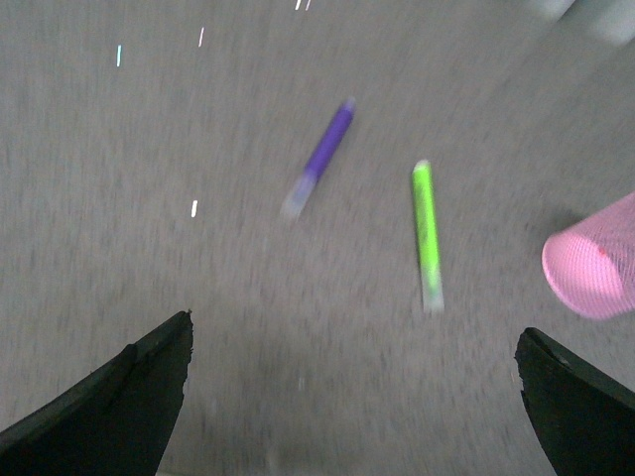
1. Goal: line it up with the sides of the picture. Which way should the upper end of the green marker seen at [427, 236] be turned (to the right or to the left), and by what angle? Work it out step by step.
Ends: upper [420, 161]; lower [433, 311]
Result: turn it to the right by 5 degrees
